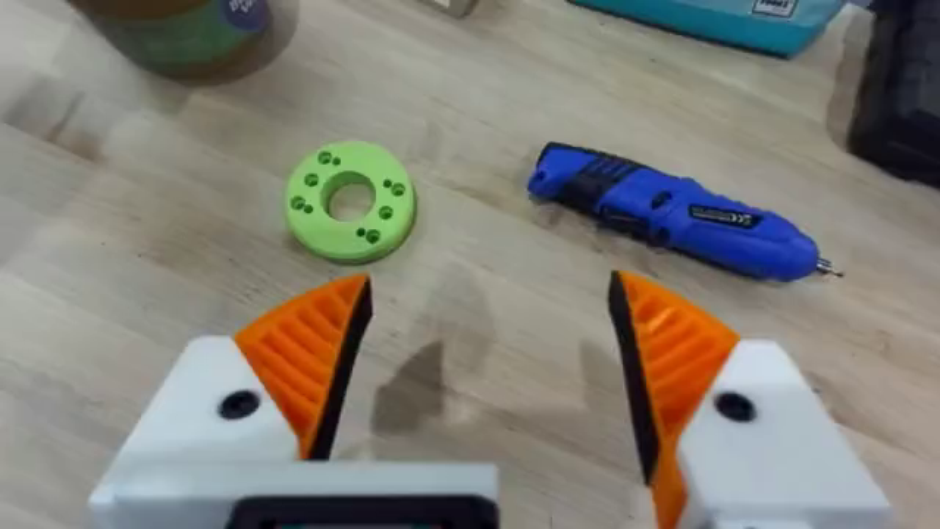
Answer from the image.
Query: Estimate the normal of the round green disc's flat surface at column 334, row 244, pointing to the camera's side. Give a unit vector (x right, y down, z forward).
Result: (0.05, -0.27, -0.96)
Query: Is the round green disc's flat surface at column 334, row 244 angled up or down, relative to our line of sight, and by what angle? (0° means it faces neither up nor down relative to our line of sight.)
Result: up by 18 degrees
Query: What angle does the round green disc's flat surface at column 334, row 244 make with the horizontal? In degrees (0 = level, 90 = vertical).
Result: 0 degrees
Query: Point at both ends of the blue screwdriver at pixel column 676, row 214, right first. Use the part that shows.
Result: column 842, row 275 and column 536, row 163
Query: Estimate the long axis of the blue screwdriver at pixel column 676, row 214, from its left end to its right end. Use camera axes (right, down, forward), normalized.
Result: (0.93, 0.36, -0.08)
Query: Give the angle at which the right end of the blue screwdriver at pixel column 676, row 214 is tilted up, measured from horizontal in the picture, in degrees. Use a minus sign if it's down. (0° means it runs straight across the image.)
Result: -20
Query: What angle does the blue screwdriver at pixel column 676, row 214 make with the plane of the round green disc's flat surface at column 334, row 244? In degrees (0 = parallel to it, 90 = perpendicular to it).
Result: 2 degrees
